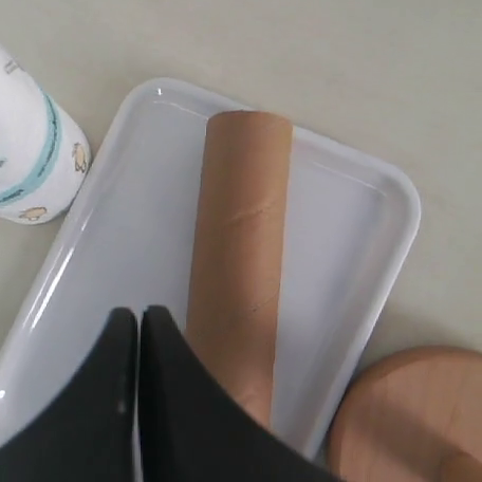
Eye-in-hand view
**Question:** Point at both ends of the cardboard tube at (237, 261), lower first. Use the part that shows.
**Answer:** (230, 421) and (244, 111)

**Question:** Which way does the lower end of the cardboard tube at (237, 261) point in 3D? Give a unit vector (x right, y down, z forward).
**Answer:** [-0.05, 1.00, -0.08]

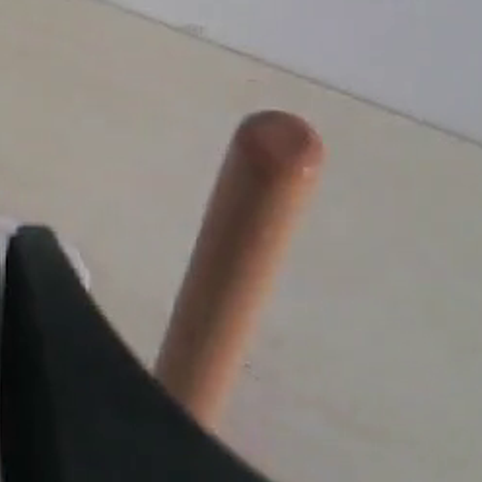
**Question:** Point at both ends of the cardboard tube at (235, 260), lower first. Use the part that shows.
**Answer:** (182, 415) and (286, 113)

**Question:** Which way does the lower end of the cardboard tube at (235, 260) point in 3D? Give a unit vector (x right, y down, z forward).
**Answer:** [-0.23, 0.64, 0.73]

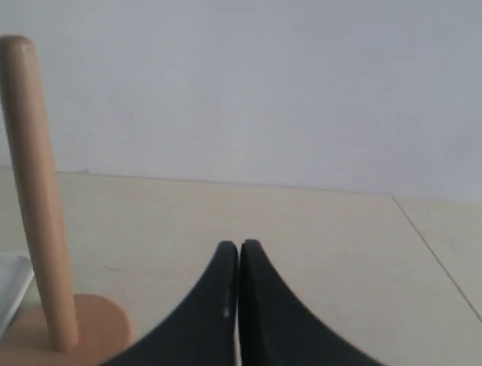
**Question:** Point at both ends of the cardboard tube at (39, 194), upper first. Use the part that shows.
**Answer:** (14, 36) and (64, 351)

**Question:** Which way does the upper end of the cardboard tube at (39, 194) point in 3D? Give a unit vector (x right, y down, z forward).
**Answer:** [0.12, -0.85, -0.52]

